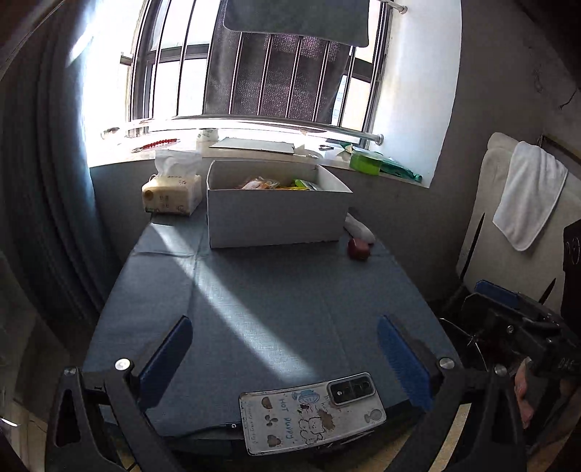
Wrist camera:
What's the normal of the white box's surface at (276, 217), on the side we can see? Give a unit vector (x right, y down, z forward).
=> [0.31, 0.55, -0.78]
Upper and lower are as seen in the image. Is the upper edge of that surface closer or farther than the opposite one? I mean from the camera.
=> Closer.
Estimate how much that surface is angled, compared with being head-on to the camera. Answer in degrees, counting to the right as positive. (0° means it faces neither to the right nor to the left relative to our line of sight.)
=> 17
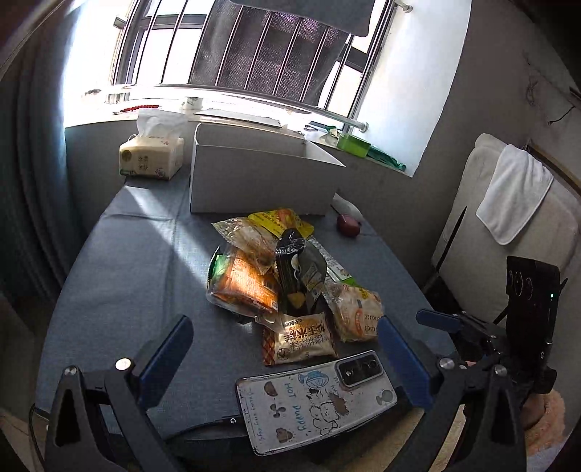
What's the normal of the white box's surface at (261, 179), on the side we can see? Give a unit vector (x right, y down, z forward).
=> [0.39, 0.61, -0.69]
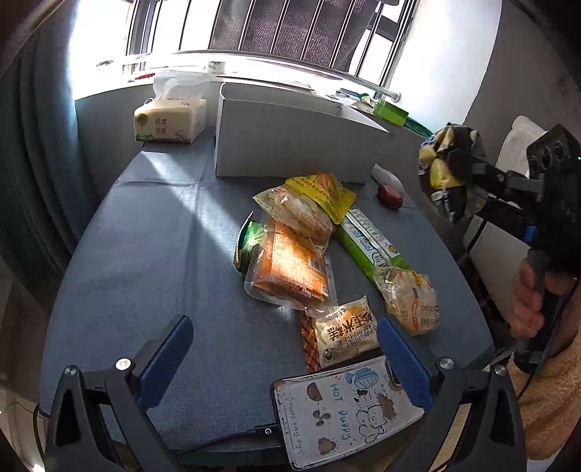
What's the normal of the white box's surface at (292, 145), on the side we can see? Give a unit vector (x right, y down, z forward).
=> [0.30, 0.71, -0.64]
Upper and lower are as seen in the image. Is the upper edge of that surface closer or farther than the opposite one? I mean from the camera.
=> Closer.
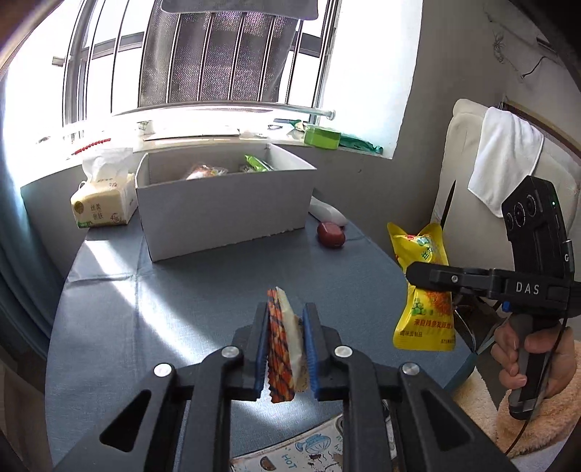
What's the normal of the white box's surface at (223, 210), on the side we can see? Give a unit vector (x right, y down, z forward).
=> [0.53, 0.54, -0.66]
